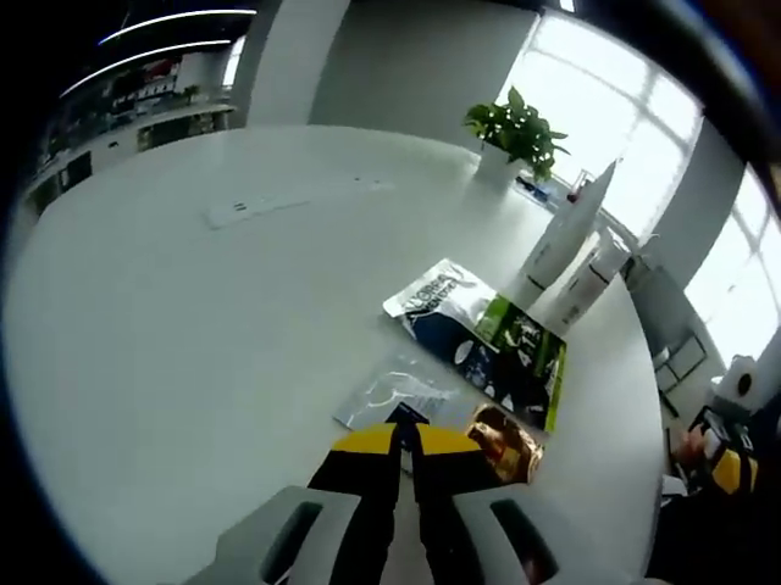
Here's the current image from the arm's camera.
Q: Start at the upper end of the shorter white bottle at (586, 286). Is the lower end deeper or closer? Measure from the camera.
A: deeper
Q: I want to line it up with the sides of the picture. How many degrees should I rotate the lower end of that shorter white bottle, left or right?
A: turn it right by 39 deg
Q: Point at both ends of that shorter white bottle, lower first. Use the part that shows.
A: (549, 328) and (620, 241)
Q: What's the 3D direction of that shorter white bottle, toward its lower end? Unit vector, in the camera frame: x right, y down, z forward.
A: x=-0.35, y=0.73, z=0.59
